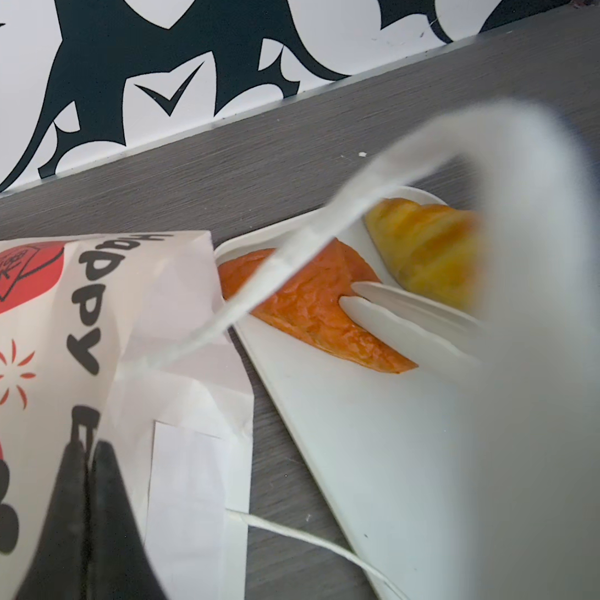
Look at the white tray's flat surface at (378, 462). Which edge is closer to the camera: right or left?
left

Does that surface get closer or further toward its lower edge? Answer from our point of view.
closer

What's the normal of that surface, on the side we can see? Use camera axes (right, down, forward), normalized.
(0.27, -0.50, -0.82)

